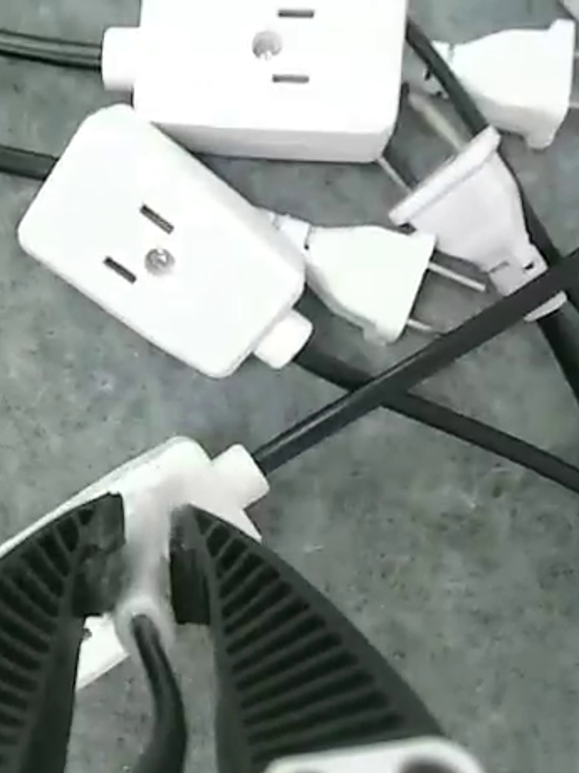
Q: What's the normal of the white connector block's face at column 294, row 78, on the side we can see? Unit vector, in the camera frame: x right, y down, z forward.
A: [0.10, 0.14, -0.98]
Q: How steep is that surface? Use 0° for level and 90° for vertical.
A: 8°
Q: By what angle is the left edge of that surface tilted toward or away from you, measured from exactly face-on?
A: 6° toward
